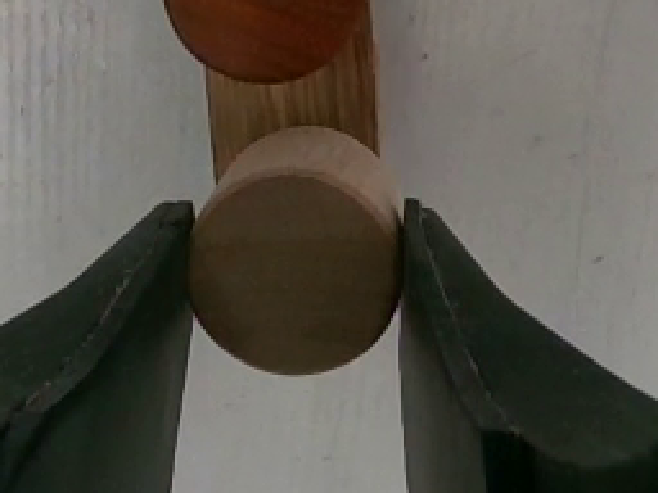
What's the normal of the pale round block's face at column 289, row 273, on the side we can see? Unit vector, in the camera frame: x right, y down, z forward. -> x=0.00, y=0.29, z=-0.96
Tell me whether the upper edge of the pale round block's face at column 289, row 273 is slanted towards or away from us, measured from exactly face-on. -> towards us
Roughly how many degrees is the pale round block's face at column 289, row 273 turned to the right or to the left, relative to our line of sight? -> to the left by 2°
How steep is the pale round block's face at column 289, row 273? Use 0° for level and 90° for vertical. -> 2°
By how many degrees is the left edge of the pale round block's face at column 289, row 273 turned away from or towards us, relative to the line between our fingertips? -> towards us by 1°
